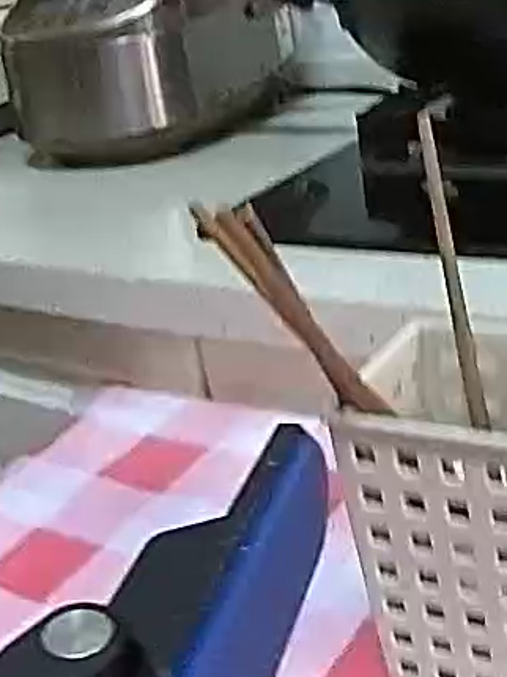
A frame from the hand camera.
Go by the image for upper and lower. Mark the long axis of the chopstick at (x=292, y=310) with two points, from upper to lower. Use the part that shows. (x=207, y=194) and (x=381, y=424)
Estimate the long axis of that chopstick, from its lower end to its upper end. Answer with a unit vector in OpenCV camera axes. x=-0.49, y=-0.59, z=-0.65
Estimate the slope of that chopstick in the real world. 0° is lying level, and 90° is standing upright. 60°.
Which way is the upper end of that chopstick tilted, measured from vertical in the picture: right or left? Left.
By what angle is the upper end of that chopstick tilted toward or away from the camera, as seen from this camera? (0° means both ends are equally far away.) 41° toward the camera.
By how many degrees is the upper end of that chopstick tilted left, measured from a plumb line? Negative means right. 22
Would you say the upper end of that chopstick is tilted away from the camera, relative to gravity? No.
